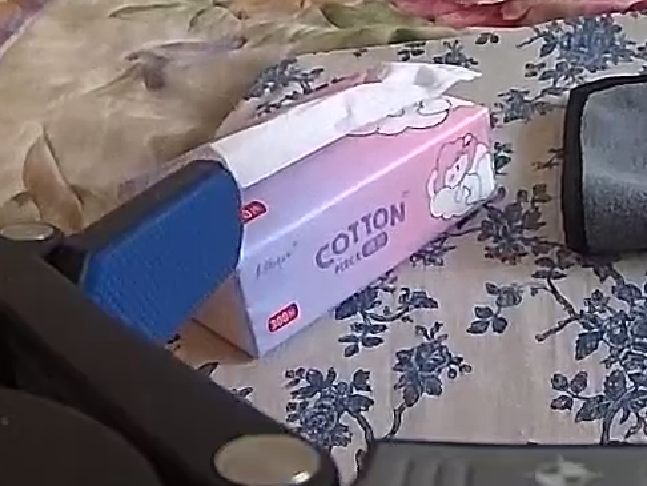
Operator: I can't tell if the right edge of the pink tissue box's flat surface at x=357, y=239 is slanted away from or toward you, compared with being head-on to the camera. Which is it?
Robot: away from me
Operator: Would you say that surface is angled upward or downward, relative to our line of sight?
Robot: downward
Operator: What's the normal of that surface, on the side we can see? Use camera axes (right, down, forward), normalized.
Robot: x=0.65, y=0.33, z=-0.68
